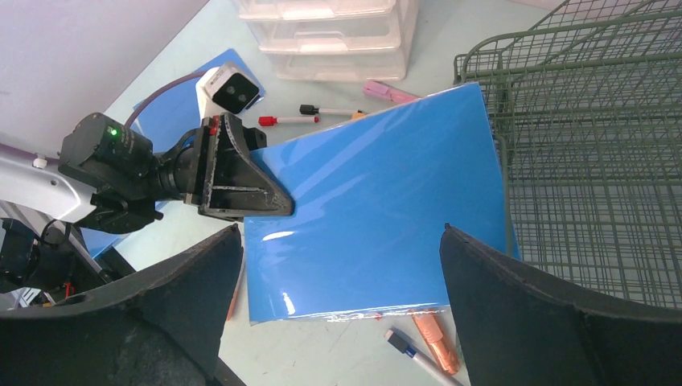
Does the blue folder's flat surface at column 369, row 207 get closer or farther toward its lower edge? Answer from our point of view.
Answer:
Closer.
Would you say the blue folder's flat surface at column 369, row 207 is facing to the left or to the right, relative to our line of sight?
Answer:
To the left.
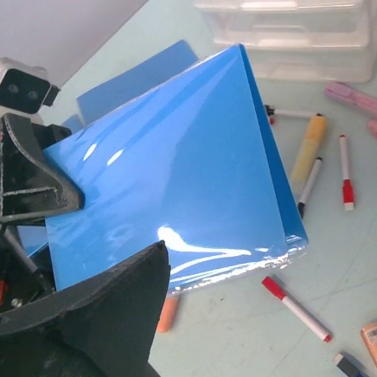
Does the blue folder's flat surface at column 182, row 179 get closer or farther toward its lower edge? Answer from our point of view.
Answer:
Closer.
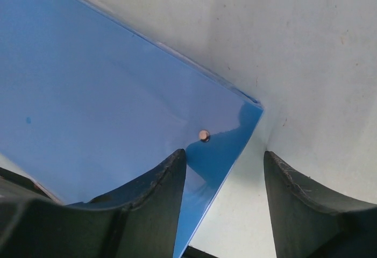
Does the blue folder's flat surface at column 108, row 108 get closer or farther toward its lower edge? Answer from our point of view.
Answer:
Farther.
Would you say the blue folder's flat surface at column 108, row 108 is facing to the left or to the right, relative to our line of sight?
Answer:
To the left.
